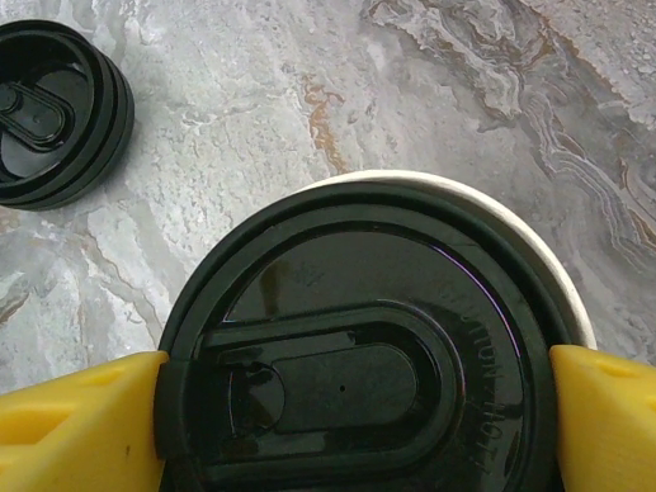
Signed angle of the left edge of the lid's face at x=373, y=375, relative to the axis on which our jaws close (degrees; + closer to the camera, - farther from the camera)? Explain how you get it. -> Normal (right, down, forward): x=-0.18, y=-0.21, z=-0.96
Line between the fingertips: x=1.00, y=-0.02, z=-0.06
Result: -7
